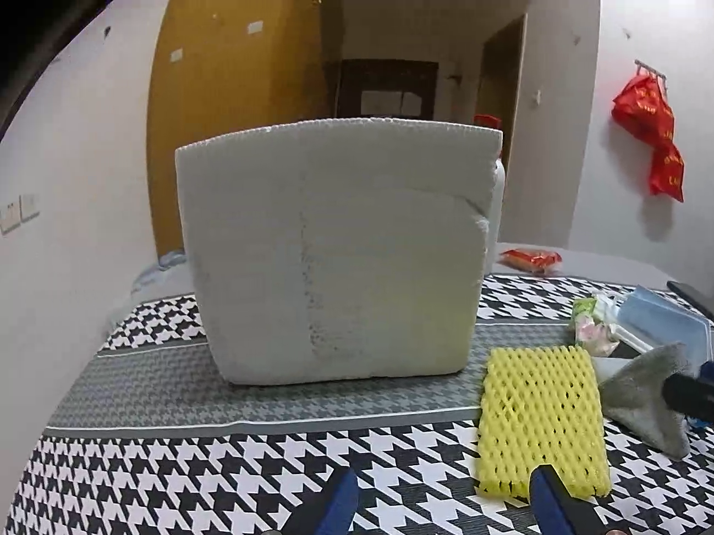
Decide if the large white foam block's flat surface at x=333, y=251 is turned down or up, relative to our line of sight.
down
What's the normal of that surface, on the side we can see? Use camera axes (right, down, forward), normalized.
x=-0.01, y=0.34, z=-0.94
